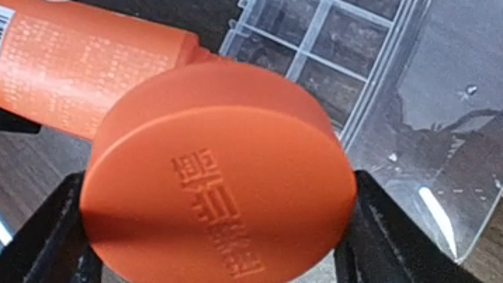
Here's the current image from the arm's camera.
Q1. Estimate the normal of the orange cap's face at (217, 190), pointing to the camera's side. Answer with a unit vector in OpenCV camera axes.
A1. x=0.13, y=0.57, z=-0.81

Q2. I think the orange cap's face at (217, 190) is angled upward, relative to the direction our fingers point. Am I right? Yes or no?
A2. yes

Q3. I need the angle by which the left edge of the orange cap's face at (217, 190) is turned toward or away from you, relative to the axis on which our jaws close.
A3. 4° toward

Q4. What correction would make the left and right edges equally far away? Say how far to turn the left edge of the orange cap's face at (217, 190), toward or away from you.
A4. turn it 5° away from me

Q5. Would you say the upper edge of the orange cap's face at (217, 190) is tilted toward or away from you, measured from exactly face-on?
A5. toward

